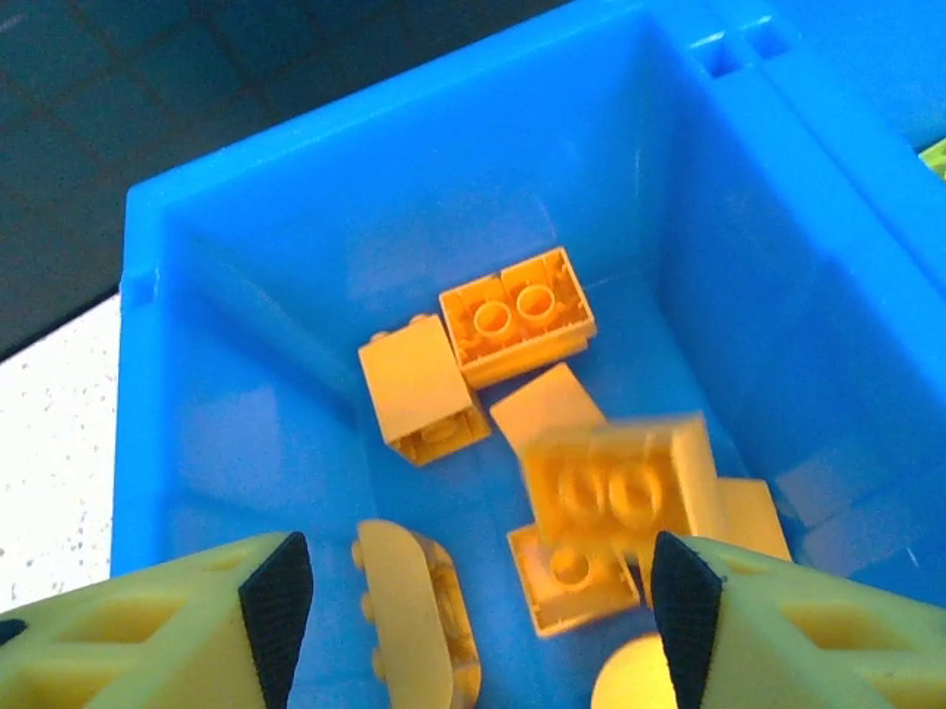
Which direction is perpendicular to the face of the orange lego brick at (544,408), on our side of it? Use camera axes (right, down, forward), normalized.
x=-0.29, y=-0.41, z=-0.87

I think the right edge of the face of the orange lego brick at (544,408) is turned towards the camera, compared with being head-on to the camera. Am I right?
yep

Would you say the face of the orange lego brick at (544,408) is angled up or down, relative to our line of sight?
up

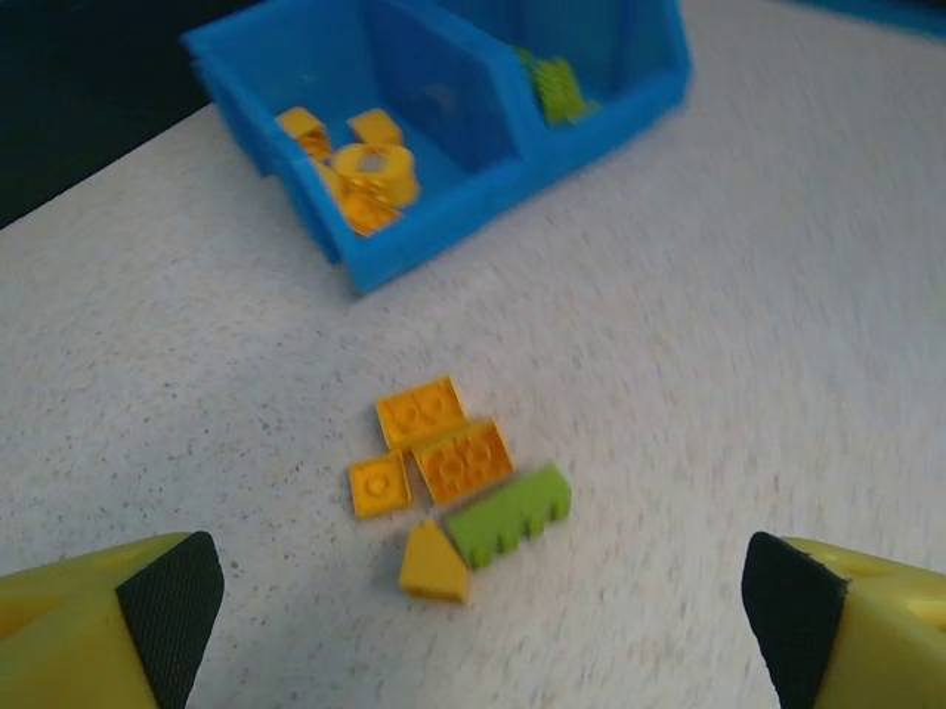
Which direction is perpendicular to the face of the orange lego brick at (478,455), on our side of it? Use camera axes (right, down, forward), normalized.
x=0.11, y=-0.08, z=-0.99

